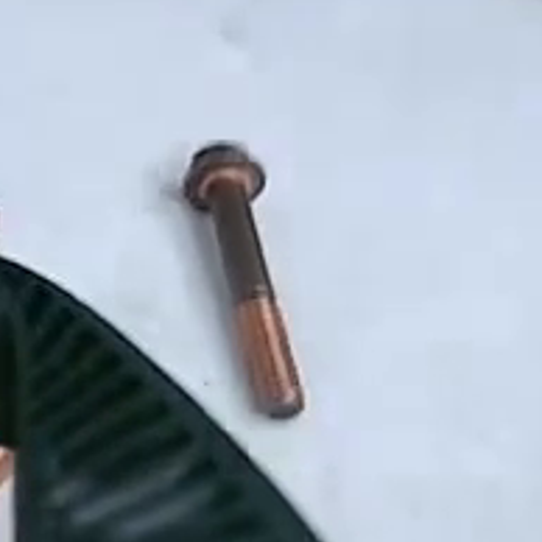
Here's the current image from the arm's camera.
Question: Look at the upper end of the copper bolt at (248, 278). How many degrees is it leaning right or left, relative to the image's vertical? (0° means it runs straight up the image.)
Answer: 15° left

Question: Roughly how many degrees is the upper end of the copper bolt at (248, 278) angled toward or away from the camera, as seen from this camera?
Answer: 40° away

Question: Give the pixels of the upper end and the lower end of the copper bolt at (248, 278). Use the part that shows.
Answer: (213, 144) and (285, 418)

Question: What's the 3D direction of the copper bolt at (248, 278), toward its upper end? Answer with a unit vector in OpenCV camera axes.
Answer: x=-0.19, y=-0.75, z=0.64

